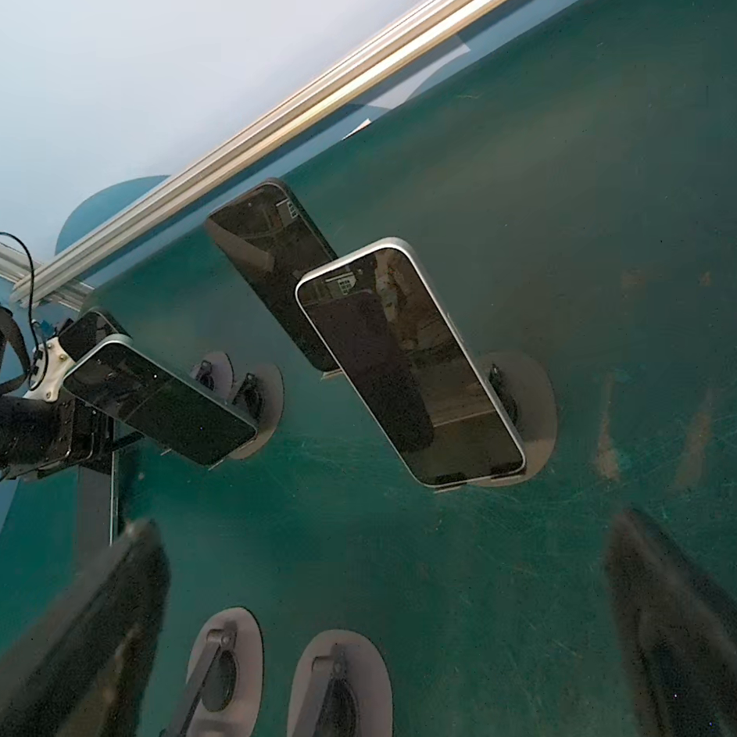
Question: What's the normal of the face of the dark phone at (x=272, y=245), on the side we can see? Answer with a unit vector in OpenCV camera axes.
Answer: (-0.19, 0.69, -0.70)

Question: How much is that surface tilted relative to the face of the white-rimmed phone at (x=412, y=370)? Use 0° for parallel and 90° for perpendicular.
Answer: 5 degrees.

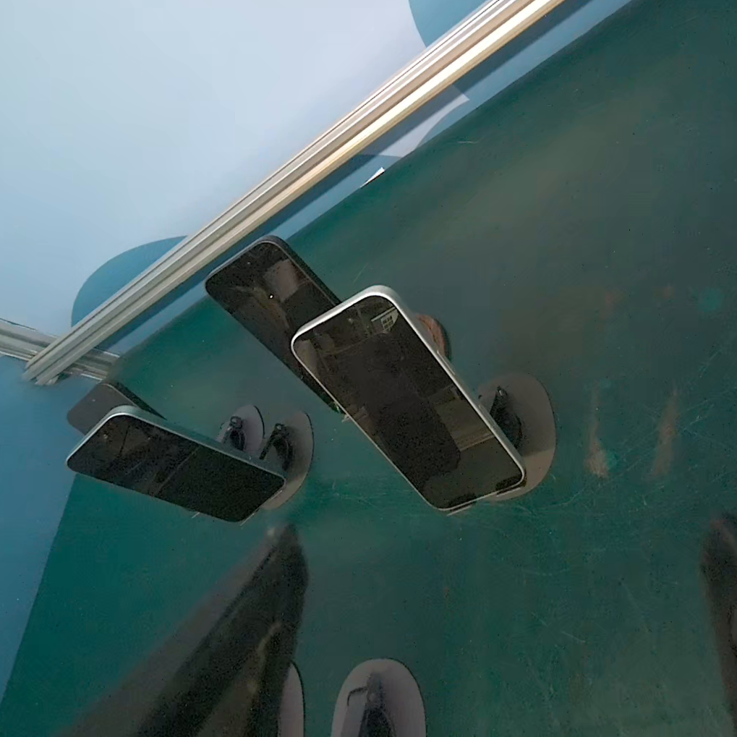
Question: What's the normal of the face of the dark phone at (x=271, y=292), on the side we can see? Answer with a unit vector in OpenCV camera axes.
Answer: (-0.22, 0.66, -0.72)

